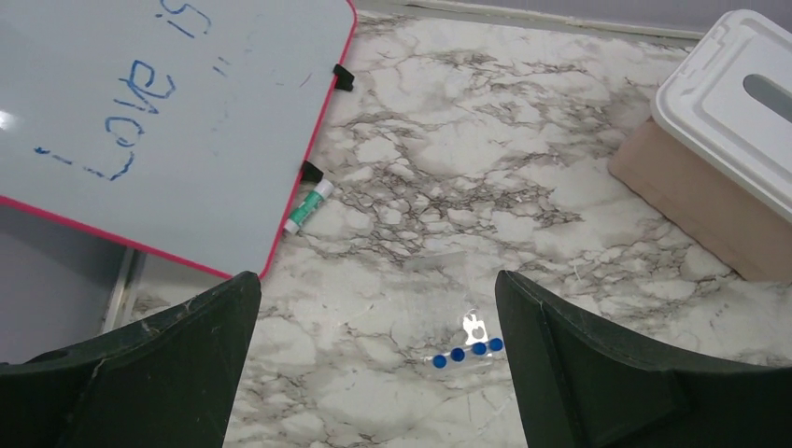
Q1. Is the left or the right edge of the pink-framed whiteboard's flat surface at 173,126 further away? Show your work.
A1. Normal (right, down, forward): (0.75, -0.02, -0.66)
Result: The right edge.

